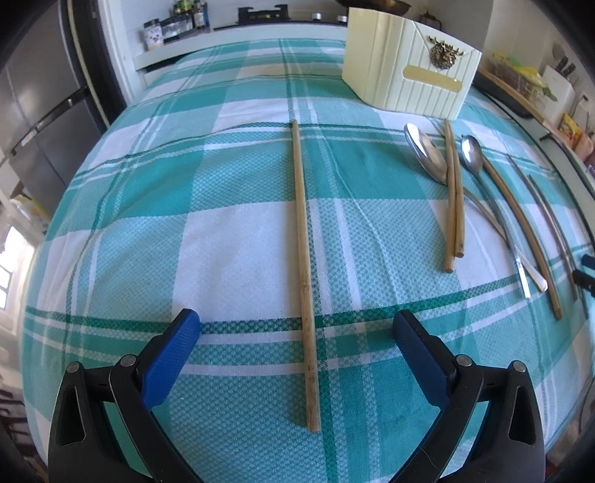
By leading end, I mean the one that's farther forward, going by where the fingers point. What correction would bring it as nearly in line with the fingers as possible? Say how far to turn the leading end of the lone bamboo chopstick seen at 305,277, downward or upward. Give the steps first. Ends: upper 294,120; lower 313,432
Axis, lower to upper (right, down, forward): (-0.04, -0.85, 0.53)
Fingers: (-0.02, -0.25, 0.97)
Result: Turn it 44° down
